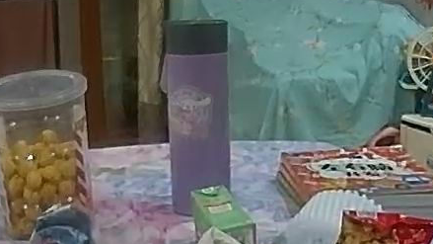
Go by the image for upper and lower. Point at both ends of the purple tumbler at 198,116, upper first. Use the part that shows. 198,20 and 198,213
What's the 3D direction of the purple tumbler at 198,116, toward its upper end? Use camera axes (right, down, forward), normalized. (0.00, -0.98, -0.19)
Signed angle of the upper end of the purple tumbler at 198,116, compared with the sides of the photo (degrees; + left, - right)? 0
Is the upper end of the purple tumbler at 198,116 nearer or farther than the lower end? nearer
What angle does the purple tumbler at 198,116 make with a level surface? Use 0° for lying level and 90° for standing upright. 89 degrees
